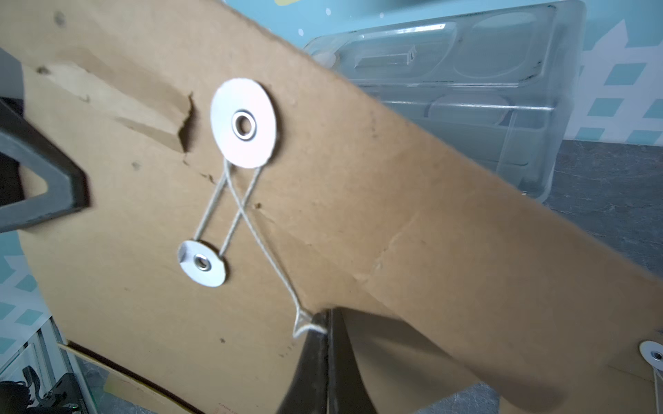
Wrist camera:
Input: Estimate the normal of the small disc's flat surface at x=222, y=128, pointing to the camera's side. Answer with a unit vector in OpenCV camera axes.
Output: [-0.30, 0.32, -0.90]
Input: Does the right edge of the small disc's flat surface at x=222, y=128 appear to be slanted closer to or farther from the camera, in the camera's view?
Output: closer
